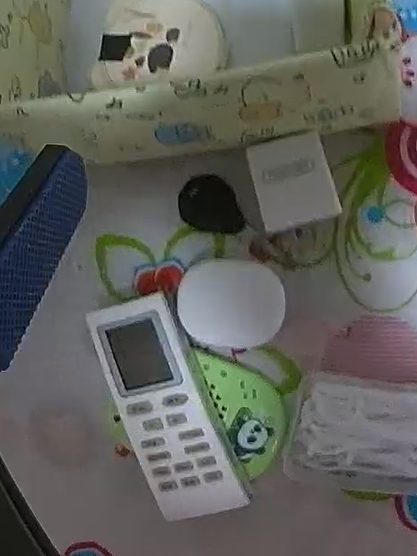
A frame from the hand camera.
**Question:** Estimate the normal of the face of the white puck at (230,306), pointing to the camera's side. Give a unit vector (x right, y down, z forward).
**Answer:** [-0.20, 0.00, -0.98]

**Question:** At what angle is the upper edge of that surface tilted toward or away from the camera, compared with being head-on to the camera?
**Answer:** 3 degrees toward

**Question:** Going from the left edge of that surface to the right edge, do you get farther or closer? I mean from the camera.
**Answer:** Closer

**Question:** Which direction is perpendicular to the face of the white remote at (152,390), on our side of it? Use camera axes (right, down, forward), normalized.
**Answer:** [-0.22, -0.06, -0.97]

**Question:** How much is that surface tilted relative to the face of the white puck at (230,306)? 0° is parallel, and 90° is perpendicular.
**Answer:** 3 degrees

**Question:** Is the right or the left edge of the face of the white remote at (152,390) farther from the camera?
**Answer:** Left

